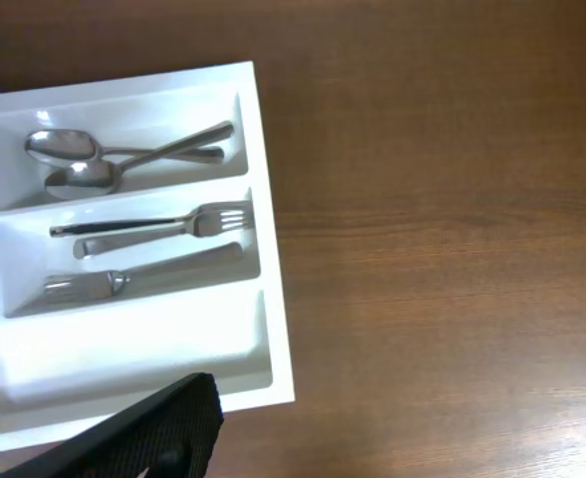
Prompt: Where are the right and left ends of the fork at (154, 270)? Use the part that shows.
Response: (243, 249) and (45, 297)

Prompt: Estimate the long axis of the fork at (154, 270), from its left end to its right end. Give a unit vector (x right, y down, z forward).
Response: x=0.95, y=-0.24, z=-0.21

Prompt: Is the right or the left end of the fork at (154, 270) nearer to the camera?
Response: Right.

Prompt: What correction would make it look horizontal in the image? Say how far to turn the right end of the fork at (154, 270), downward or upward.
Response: Turn it 14° down.

